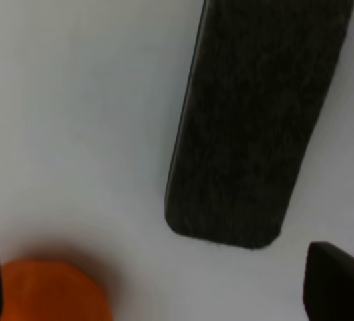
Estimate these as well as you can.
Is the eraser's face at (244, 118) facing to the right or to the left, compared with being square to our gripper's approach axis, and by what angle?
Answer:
left by 4 degrees
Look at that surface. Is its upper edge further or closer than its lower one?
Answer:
closer
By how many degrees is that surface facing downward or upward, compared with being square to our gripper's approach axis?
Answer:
down by 1 degree
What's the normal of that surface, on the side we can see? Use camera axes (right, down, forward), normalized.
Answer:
(0.04, 0.40, -0.91)
